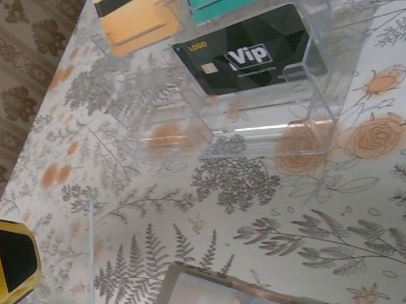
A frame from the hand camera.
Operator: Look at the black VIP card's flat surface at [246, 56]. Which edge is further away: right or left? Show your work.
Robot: Normal (right, down, forward): x=-0.40, y=0.78, z=-0.49
Result: the left edge
